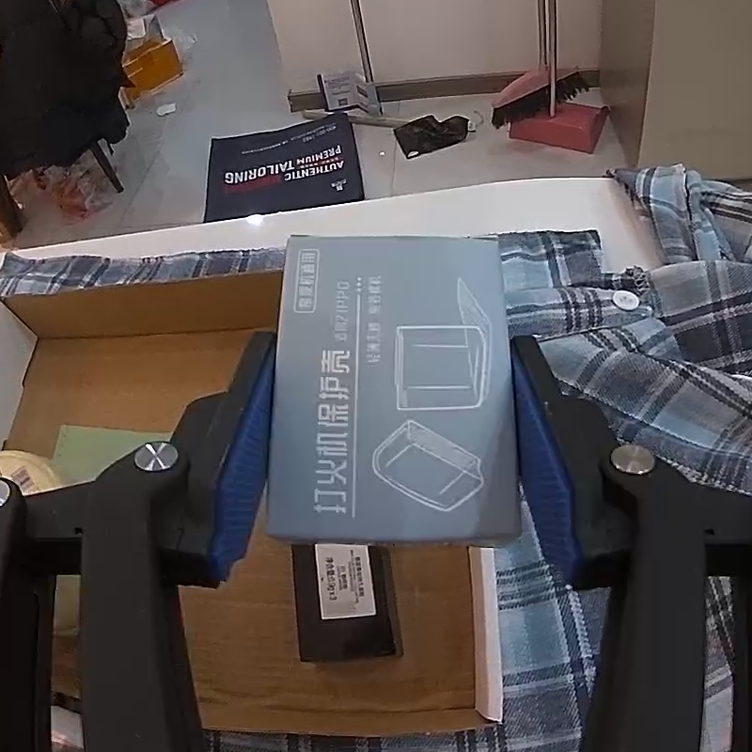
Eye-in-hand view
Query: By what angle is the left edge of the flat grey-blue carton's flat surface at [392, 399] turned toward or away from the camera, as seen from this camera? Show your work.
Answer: Normal (right, down, forward): x=-0.03, y=-0.27, z=-0.96
Result: 0 deg
